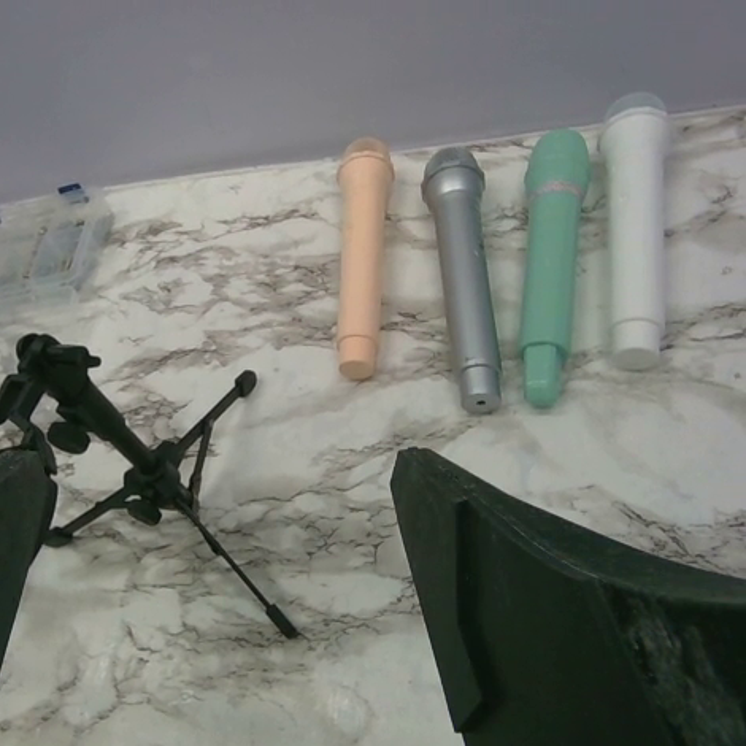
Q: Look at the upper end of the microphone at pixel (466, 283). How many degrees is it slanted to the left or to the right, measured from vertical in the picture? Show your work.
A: Ends: upper (448, 148); lower (483, 413)
Result: 8° to the left.
